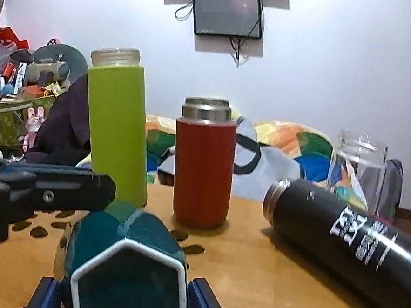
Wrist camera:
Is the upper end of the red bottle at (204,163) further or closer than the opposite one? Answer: closer
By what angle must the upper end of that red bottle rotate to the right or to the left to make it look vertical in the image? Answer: turn it 3 degrees left
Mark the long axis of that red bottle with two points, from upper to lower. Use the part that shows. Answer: (206,98) and (199,228)
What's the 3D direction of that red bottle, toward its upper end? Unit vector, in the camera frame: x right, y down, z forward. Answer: (0.06, -0.98, -0.21)
